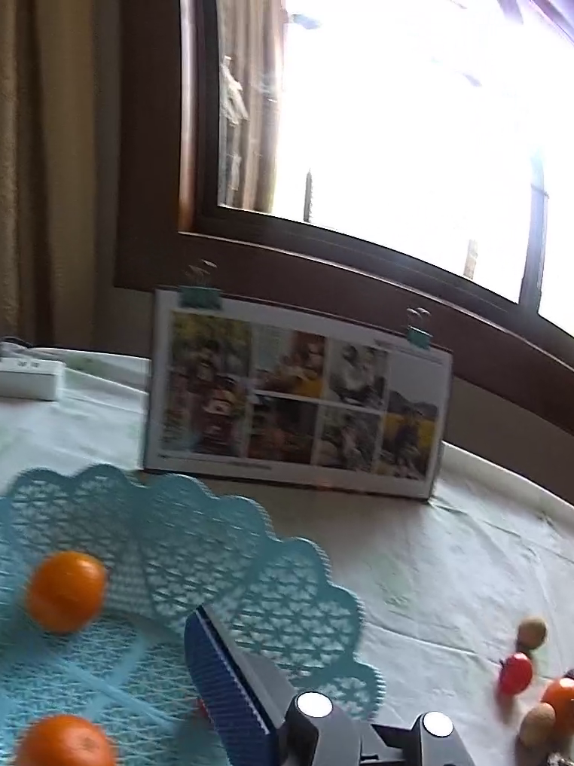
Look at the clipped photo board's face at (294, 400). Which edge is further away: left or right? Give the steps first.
Normal (right, down, forward): (0.38, 0.06, -0.92)
Result: right
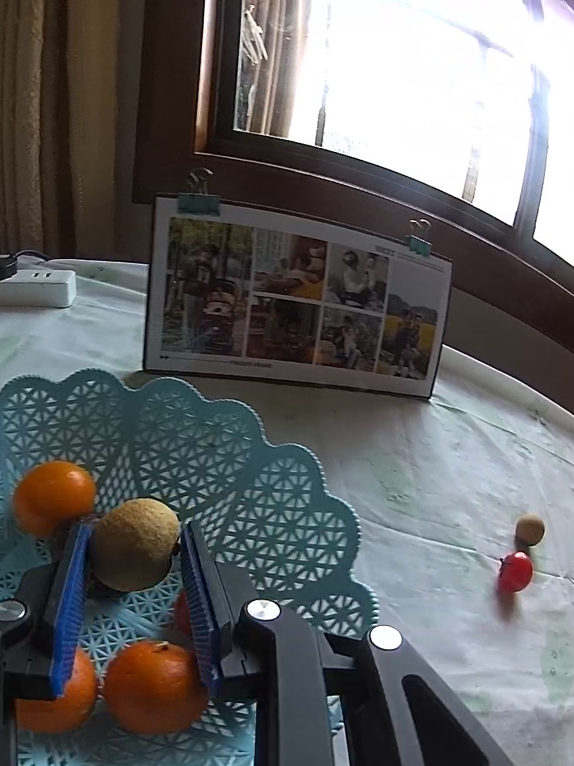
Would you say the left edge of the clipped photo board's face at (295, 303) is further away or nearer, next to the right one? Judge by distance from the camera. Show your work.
Normal (right, down, forward): (0.34, 0.28, -0.90)
Result: nearer
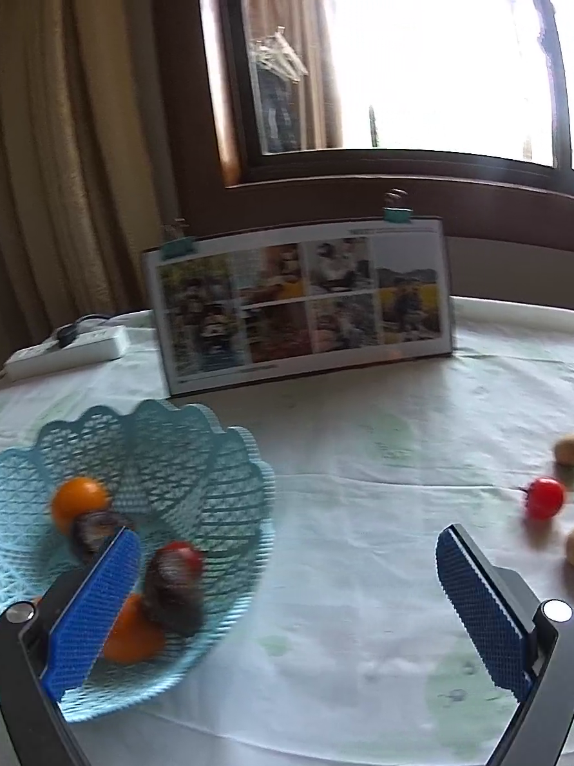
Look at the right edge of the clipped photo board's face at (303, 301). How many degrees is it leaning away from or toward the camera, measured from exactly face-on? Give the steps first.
Normal (right, down, forward): (0.10, 0.22, -0.97)
Result: 8° away
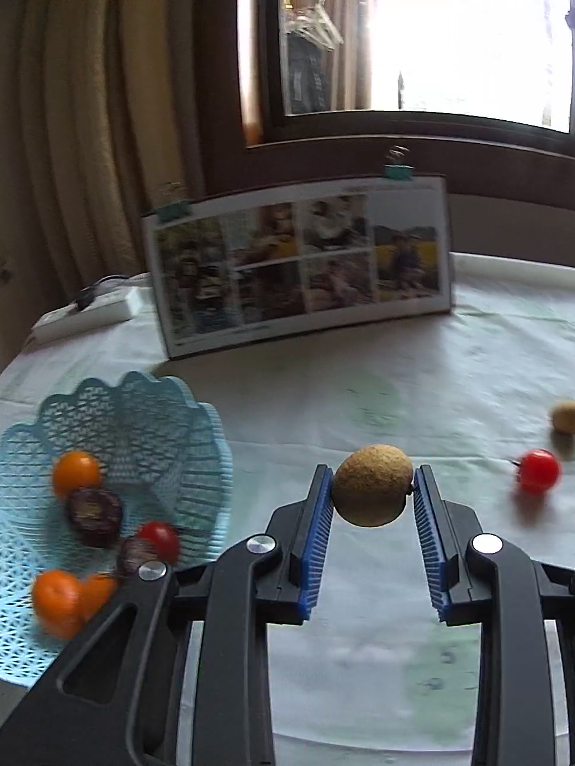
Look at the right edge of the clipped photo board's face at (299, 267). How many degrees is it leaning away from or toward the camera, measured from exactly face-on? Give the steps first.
Normal (right, down, forward): (0.03, 0.36, -0.93)
Result: 3° away
